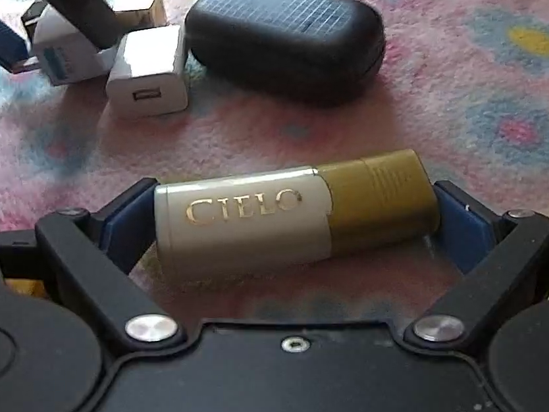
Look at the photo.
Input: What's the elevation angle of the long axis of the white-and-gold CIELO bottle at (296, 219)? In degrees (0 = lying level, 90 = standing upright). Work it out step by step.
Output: Ends: right (435, 188); left (155, 242)
Axis, left to right (right, down, forward): x=0.98, y=-0.18, z=0.09
Up: x=-0.06, y=-0.58, z=-0.81
Result: 1 degree
